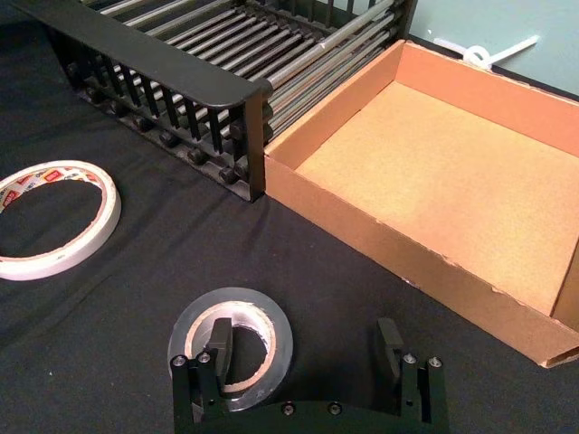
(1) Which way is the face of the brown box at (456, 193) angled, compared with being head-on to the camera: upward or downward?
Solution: up
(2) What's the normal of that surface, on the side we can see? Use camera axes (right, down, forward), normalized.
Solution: [0.02, -0.62, -0.79]
